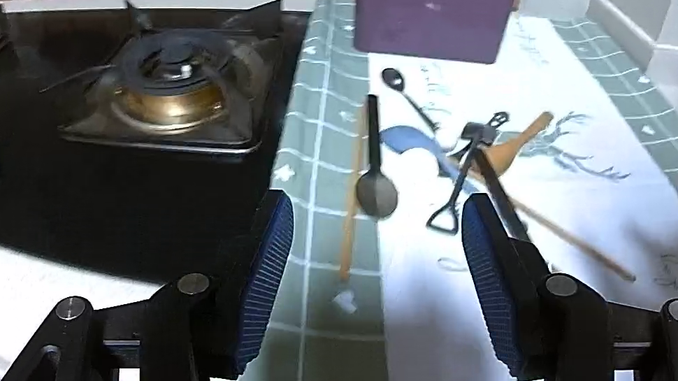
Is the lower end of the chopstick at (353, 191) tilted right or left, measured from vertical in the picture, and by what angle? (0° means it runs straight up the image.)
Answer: left by 7 degrees
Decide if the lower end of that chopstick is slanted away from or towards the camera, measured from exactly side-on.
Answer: towards
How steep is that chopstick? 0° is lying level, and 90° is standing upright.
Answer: 1 degree
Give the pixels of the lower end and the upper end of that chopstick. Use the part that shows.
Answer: (342, 282) and (364, 100)
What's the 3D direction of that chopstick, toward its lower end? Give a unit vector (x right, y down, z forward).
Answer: x=-0.11, y=0.72, z=-0.69
